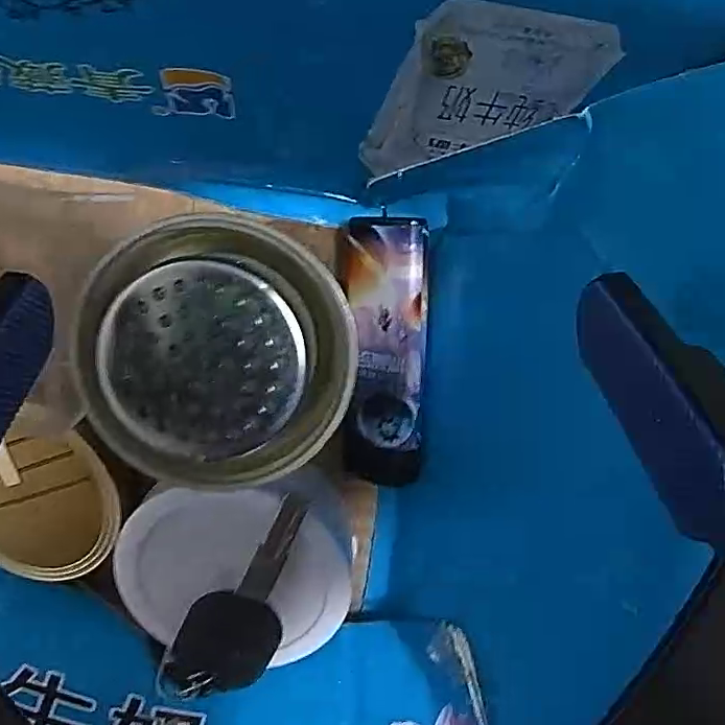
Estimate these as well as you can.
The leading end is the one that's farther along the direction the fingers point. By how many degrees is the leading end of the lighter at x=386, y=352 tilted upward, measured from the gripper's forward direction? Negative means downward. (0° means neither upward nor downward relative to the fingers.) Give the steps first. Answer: Ends: upper x=385, y=216; lower x=385, y=486
Axis, lower to upper (right, down, forward): (-0.01, -0.97, -0.22)
Fingers: (-0.08, -0.63, 0.77)
Result: 64
